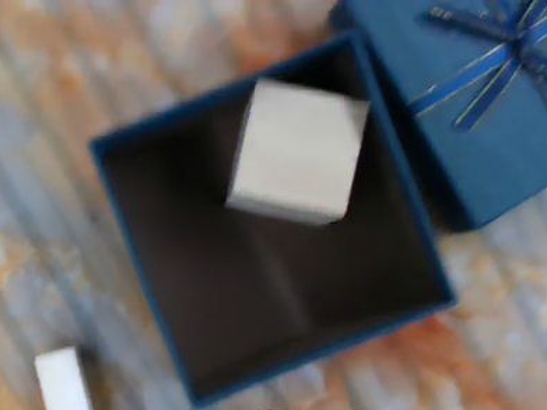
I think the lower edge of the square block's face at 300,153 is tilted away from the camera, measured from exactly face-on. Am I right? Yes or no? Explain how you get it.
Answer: Normal (right, down, forward): (0.12, -0.08, -0.99)
Result: No.
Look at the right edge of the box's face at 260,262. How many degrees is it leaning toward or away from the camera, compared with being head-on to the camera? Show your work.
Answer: Normal (right, down, forward): (0.11, -0.04, -0.99)
Result: Away from the camera by 5 deg.
